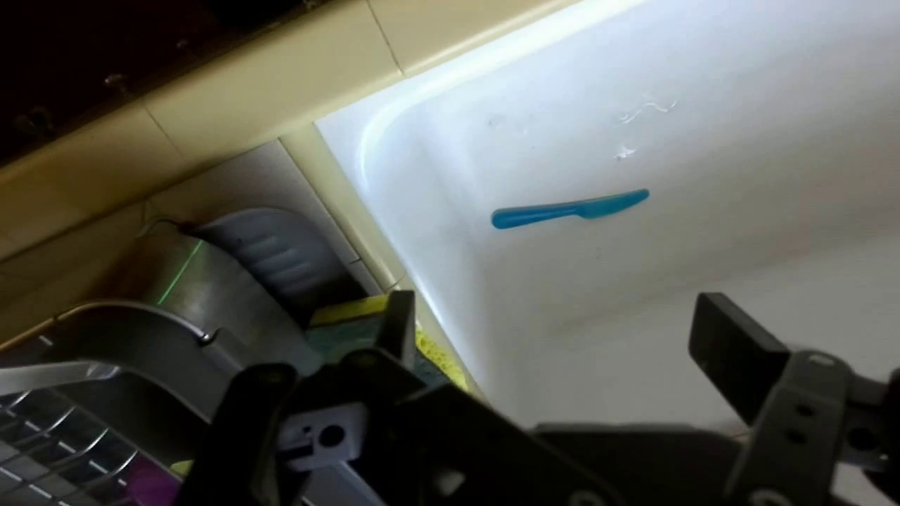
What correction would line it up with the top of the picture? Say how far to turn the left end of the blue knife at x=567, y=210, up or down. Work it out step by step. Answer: Ends: left x=490, y=219; right x=650, y=199
Result: turn it 7° up
